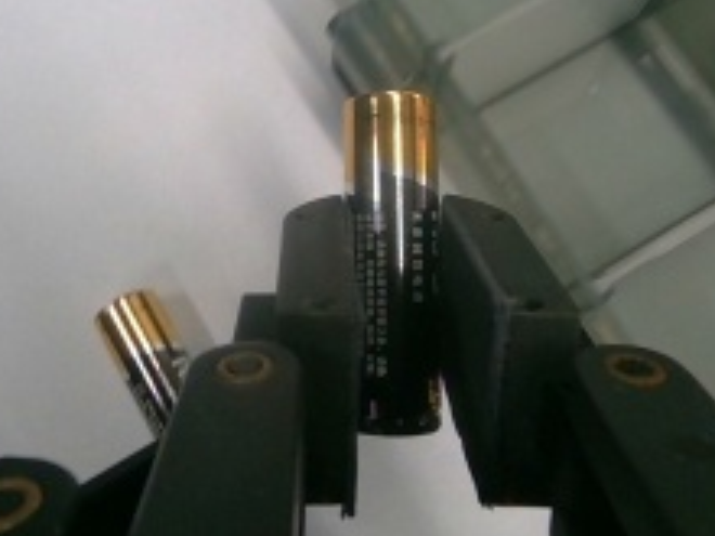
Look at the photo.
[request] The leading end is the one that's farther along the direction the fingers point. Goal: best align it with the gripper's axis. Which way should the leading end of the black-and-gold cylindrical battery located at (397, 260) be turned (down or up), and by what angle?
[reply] turn it down by 68°
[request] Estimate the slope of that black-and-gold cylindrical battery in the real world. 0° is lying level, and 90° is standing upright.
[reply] 8°
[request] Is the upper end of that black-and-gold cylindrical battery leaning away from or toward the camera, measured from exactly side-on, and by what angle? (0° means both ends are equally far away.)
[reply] away by 2°
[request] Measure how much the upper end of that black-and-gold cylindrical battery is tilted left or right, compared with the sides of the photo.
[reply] left by 1°
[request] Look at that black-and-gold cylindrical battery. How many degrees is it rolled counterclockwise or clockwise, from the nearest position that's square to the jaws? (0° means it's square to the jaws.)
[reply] counterclockwise by 1°
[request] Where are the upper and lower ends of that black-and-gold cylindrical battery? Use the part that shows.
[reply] (394, 91) and (399, 433)
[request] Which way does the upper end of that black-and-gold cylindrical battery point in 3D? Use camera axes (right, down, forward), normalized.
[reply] x=-0.01, y=-1.00, z=0.02
